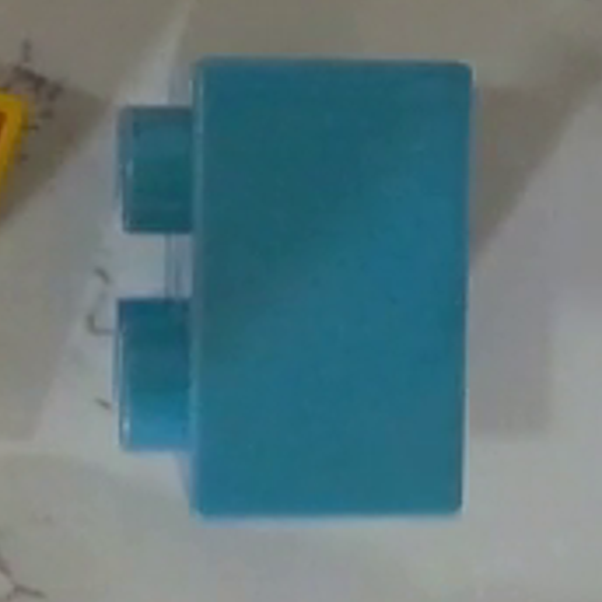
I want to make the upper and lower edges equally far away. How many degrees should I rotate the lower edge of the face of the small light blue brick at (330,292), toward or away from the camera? turn it 7 degrees toward the camera
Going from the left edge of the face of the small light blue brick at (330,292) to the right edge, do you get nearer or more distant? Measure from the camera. more distant
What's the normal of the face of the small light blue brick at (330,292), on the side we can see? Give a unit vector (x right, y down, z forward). [0.15, 0.12, -0.98]
